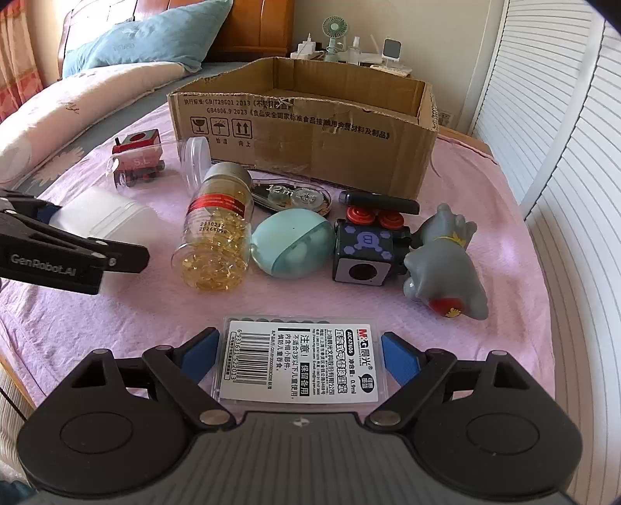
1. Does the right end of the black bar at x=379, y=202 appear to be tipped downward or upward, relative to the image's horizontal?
down
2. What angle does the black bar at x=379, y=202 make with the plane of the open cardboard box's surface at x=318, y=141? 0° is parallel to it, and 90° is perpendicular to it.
11 degrees
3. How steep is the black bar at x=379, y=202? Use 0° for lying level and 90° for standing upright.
1 degree
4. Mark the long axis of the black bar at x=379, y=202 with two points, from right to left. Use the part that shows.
x=420, y=209 and x=338, y=196
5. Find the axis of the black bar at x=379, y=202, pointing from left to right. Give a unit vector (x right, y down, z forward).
[0.99, 0.12, -0.05]
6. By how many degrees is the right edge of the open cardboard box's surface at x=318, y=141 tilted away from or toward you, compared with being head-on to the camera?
toward by 18 degrees
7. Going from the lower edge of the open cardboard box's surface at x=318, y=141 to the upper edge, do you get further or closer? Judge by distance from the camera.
closer
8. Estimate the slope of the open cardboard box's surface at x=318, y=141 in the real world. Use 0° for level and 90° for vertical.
90 degrees
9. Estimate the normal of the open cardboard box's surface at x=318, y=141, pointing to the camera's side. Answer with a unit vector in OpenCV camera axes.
[-0.31, 0.69, -0.66]
